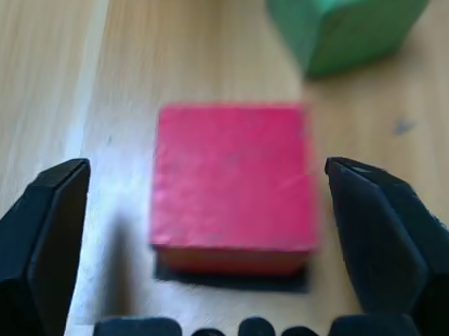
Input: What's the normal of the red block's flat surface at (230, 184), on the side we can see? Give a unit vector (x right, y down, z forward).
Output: [0.03, -0.37, -0.93]
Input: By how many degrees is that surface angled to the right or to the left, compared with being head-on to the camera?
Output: right by 3°
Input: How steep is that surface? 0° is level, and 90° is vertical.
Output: 2°
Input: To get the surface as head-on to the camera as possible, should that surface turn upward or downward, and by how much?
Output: turn it down by 20°
